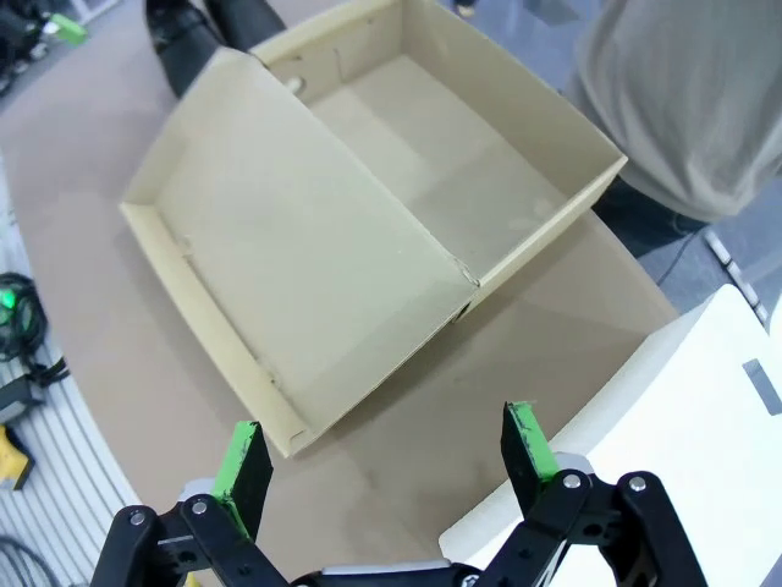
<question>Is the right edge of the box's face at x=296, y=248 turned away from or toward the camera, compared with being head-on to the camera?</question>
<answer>toward the camera</answer>
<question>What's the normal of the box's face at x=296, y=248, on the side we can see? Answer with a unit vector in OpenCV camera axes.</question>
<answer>(-0.41, 0.10, -0.91)</answer>
